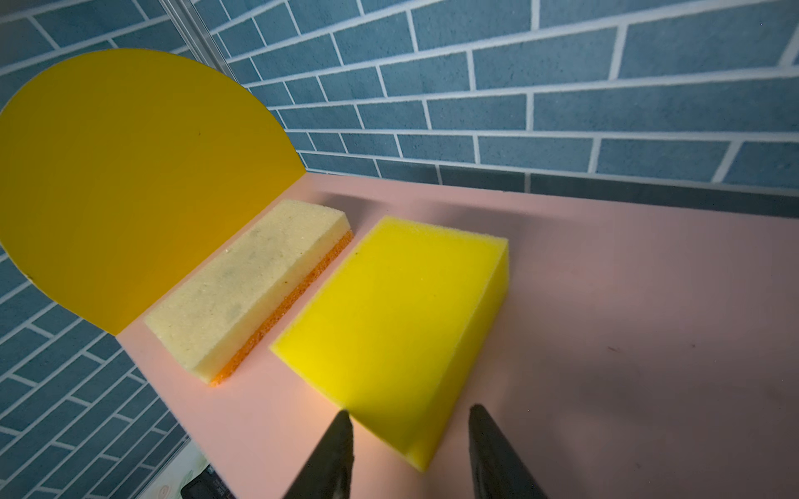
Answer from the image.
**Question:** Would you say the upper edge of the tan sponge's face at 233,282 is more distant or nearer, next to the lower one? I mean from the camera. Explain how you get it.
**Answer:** Normal (right, down, forward): [-0.26, -0.70, -0.67]
Result: More distant.

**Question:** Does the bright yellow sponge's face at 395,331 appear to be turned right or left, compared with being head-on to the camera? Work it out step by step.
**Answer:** Normal (right, down, forward): [-0.24, -0.68, -0.70]
Result: Left.

